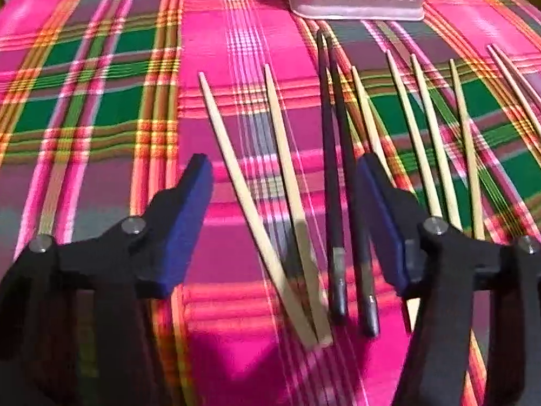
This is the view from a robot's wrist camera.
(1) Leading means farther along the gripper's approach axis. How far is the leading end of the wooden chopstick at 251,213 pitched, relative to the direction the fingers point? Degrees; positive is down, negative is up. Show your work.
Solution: Ends: upper 200,72; lower 312,348
Axis, lower to upper (right, down, forward): x=-0.36, y=-0.83, z=0.43
Fingers: x=0.02, y=-0.61, z=0.79
Result: -26
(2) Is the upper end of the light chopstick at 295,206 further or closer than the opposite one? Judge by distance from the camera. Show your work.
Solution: Ends: upper 265,64; lower 326,345
Axis, lower to upper (right, down, forward): x=-0.14, y=-0.88, z=0.46
Result: Further.
